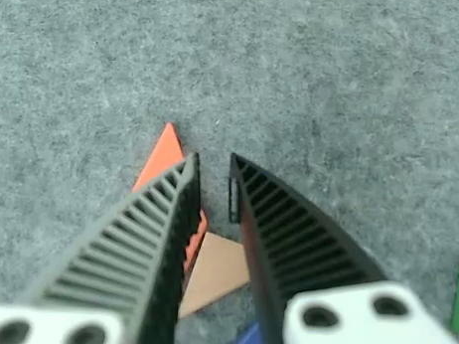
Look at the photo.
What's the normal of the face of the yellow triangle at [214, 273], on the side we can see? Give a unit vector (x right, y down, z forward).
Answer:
x=0.02, y=-0.18, z=-0.98
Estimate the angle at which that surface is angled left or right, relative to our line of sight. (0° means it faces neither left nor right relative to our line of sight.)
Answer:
0 degrees.
